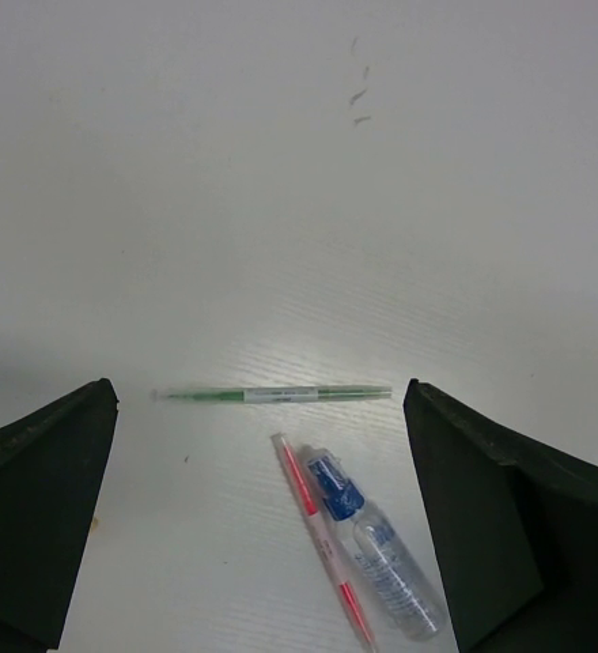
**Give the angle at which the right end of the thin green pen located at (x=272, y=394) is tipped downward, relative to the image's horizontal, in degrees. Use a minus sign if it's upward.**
-1

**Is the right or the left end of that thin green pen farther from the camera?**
the right end

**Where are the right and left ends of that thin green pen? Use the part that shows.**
(x=390, y=392) and (x=152, y=396)

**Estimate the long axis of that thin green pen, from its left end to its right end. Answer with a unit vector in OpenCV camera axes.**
x=0.97, y=0.01, z=0.25

